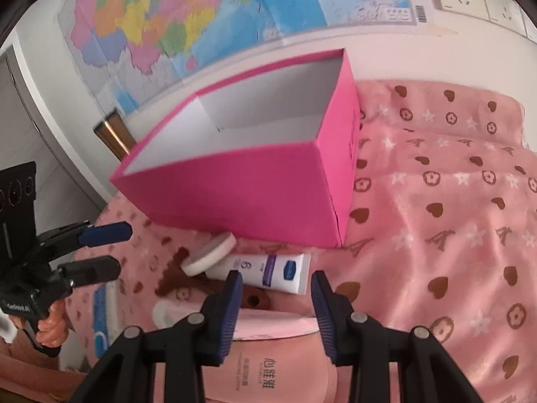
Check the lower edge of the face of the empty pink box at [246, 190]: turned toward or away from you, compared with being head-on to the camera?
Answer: away from me
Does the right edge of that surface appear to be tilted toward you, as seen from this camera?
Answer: yes
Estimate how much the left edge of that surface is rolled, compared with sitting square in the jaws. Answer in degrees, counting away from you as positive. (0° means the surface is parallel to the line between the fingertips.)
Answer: 19
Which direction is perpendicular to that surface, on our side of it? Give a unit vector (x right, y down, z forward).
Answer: [-0.34, 0.77, -0.55]
